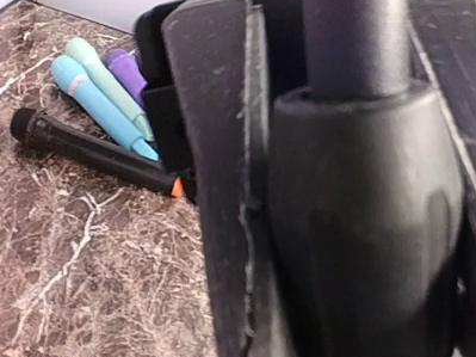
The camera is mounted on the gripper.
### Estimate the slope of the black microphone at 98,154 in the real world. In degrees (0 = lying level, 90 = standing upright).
5 degrees.

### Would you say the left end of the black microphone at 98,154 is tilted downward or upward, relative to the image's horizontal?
Up.

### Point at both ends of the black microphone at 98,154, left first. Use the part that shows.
12,118 and 184,188

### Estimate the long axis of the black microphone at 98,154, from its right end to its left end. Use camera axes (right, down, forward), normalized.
x=-0.92, y=-0.35, z=-0.18

